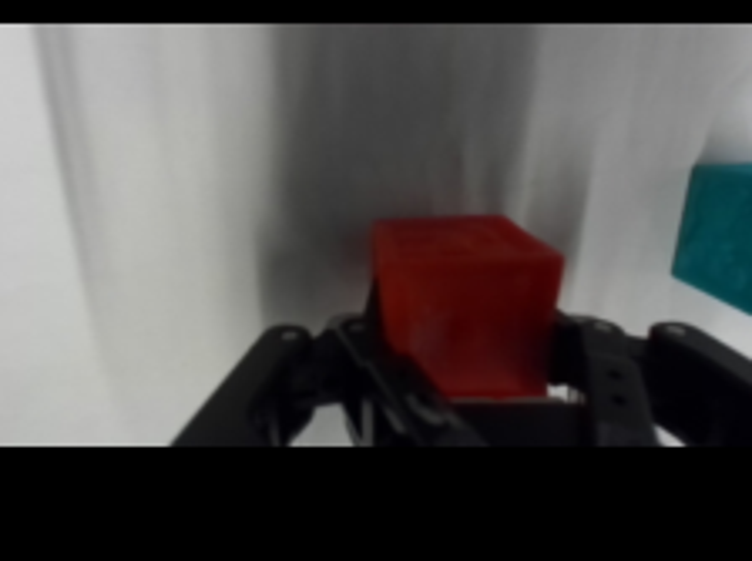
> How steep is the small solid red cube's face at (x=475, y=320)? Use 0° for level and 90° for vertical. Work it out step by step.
Normal (right, down, forward): [0.09, 0.34, -0.93]
Up: [0.07, 0.37, -0.93]
Result: 2°
